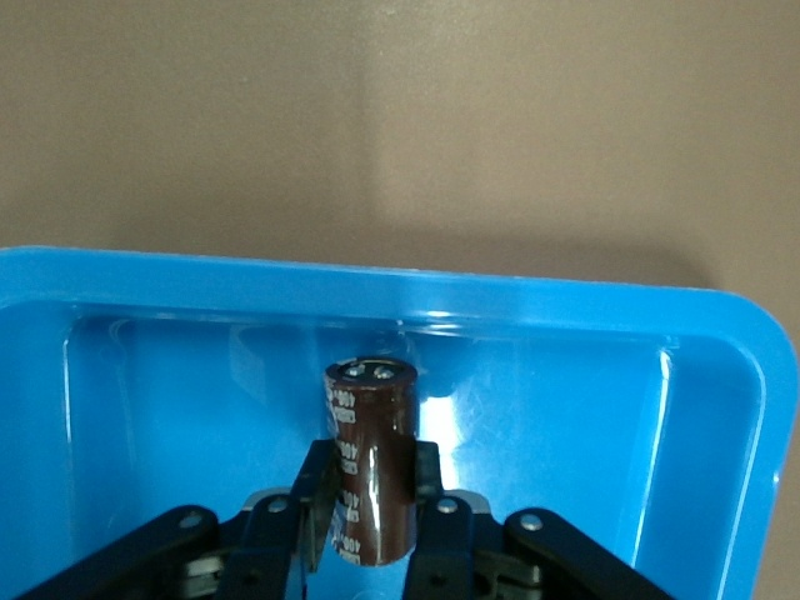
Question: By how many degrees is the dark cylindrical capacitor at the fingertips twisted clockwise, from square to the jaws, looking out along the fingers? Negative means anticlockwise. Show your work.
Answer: Ends: lower (381, 564); upper (369, 357)
Axis, upper to lower (right, down, forward): [0.04, 0.99, 0.16]
Fingers: [0.01, -0.08, 1.00]
Result: -1

